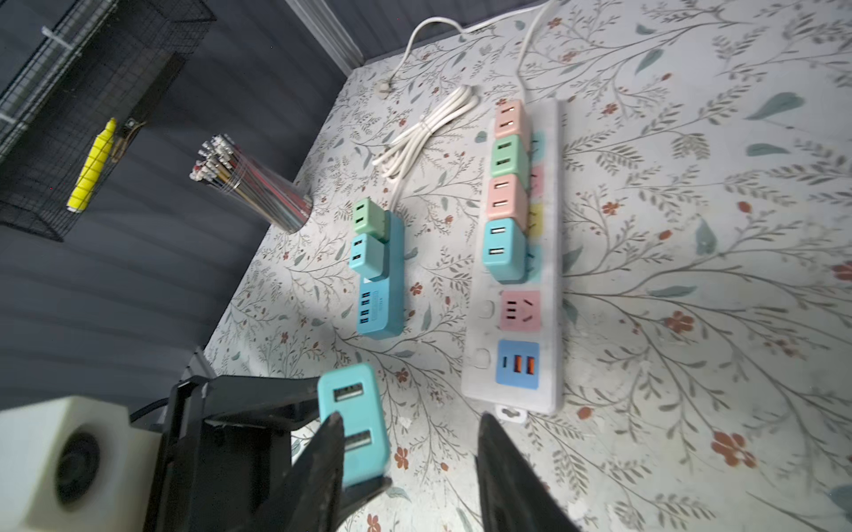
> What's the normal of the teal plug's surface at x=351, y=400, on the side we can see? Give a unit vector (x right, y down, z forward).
(0.13, -0.57, -0.81)
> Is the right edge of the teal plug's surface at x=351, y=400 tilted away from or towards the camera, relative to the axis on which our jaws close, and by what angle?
away by 5 degrees
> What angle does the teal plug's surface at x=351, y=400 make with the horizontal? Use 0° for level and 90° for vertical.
40 degrees
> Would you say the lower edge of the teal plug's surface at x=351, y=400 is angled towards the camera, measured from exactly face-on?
yes
